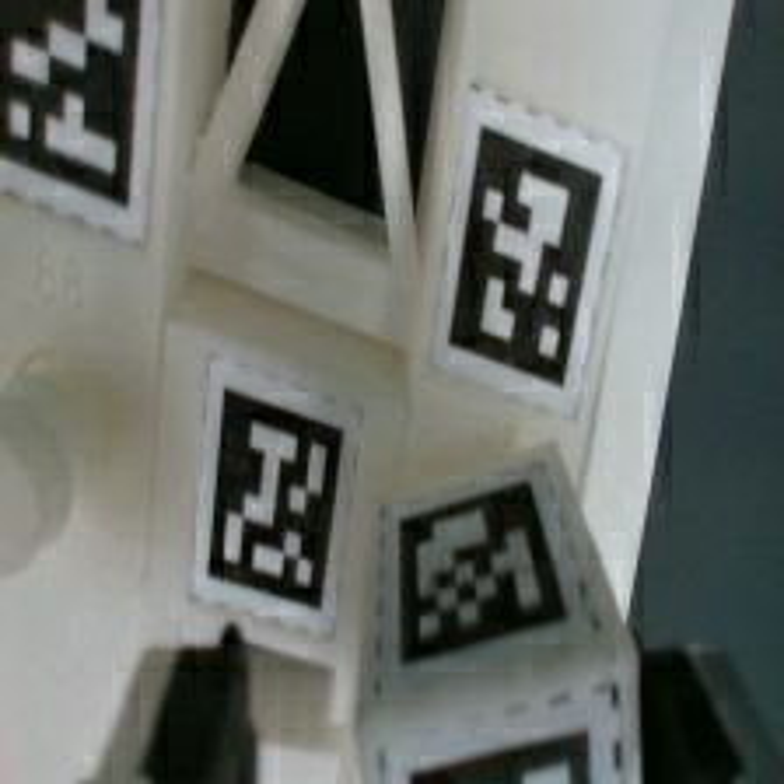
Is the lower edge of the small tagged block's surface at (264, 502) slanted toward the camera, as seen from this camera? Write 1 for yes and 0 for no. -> 0
